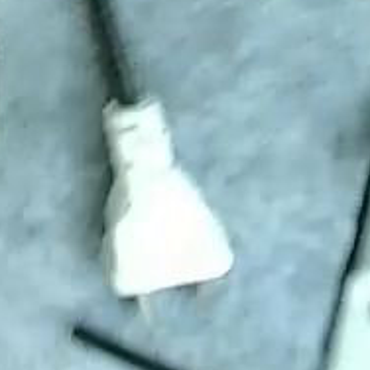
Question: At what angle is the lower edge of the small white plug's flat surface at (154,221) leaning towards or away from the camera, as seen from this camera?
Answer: Away from the camera by 32 deg

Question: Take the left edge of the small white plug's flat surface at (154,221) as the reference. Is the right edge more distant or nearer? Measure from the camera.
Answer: More distant

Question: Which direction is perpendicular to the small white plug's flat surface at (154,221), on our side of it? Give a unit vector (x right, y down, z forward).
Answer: (0.20, 0.49, -0.85)

